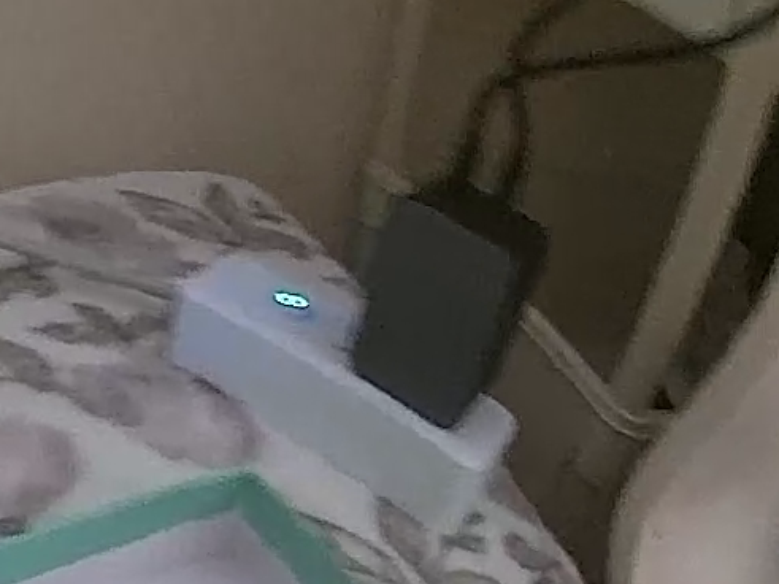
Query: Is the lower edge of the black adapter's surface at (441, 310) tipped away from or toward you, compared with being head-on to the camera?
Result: away
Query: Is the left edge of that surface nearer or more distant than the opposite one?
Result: more distant
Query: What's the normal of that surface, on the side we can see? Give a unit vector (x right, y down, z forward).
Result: [-0.33, 0.32, -0.89]
